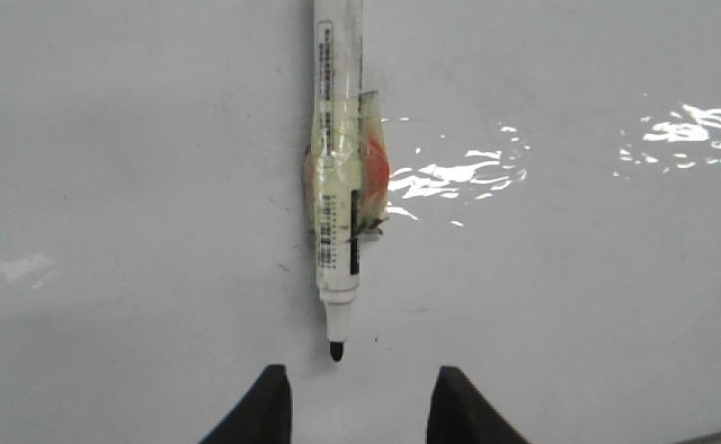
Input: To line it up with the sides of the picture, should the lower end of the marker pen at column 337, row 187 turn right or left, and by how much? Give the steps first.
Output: Ends: lower column 339, row 360; upper column 335, row 0
Result: turn it left by 1 degree
